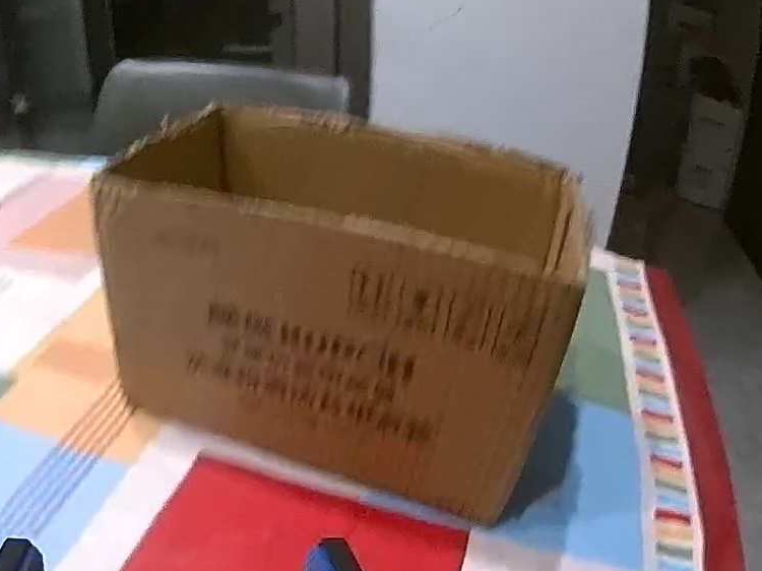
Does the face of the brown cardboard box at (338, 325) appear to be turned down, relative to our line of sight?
Yes.
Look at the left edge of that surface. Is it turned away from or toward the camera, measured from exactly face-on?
Away.
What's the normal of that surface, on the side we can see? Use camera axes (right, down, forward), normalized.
[-0.27, 0.48, -0.83]
